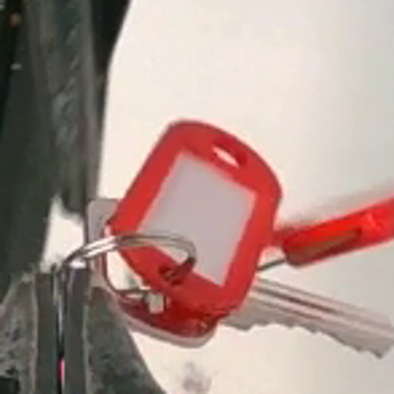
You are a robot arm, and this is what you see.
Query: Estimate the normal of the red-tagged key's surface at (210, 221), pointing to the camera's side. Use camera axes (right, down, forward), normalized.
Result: x=0.23, y=-0.78, z=-0.58
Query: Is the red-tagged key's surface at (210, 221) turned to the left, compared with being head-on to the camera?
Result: No
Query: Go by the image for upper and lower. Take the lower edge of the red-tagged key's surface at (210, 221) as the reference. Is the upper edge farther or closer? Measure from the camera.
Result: Farther
